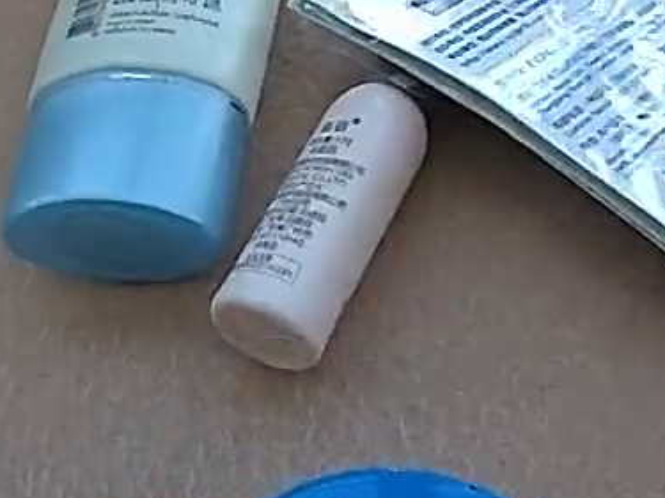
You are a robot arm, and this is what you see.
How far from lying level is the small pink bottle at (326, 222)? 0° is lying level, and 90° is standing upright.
4 degrees
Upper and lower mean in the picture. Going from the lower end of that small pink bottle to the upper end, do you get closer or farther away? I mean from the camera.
farther away
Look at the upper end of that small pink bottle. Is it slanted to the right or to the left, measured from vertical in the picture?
right
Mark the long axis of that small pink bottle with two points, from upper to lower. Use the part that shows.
(399, 85) and (253, 361)
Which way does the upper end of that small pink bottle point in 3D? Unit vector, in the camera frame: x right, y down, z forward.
x=0.40, y=-0.78, z=0.48
